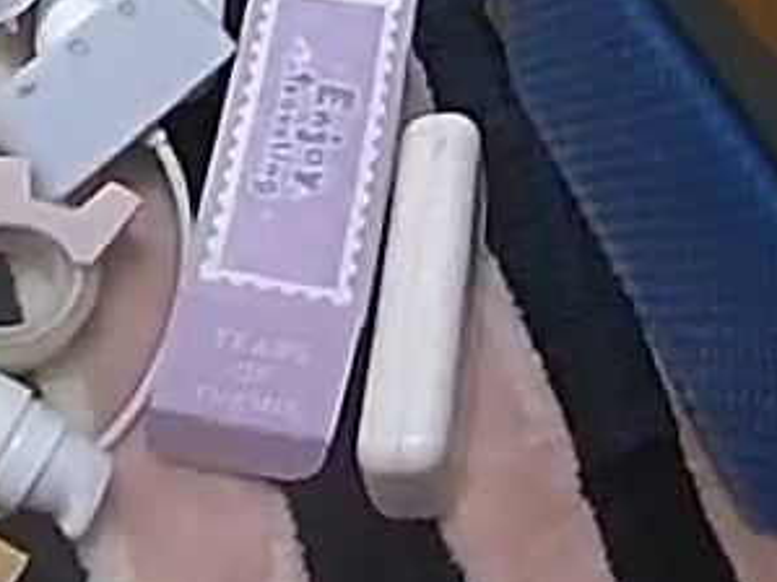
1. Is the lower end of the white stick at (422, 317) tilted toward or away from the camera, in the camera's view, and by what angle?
27 deg toward.
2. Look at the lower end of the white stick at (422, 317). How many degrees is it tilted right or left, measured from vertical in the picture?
7 deg left.
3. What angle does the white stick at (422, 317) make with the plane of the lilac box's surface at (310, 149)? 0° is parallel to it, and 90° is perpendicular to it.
2 deg.
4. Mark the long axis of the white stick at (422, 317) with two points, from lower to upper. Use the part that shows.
(394, 518) and (442, 115)
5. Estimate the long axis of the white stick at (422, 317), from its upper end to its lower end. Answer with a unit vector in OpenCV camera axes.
[-0.08, 0.88, -0.47]
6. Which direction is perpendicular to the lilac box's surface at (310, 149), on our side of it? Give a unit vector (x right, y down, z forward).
[0.18, -0.42, -0.89]
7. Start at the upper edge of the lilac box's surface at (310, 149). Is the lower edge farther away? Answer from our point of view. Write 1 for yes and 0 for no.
0
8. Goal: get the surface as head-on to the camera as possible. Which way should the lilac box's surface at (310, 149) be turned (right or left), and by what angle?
Turn it 9 deg left.
